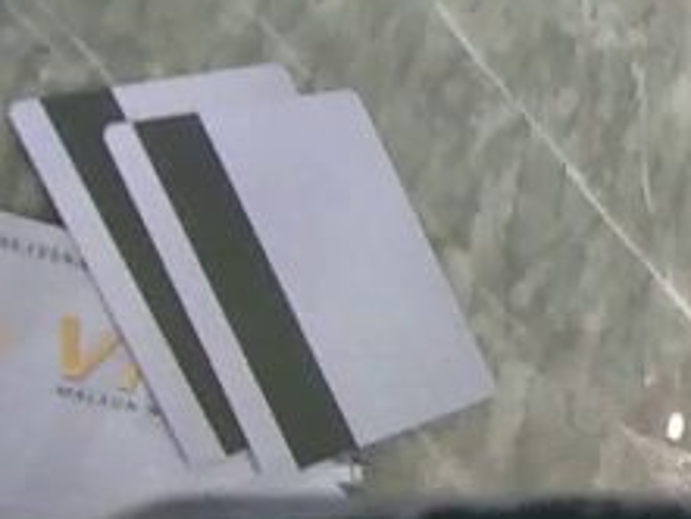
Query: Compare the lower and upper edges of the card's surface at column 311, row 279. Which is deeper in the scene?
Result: the upper edge
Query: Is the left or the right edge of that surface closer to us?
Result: the left edge
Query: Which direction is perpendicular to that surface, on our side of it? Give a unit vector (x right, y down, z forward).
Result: [0.40, -0.34, -0.85]
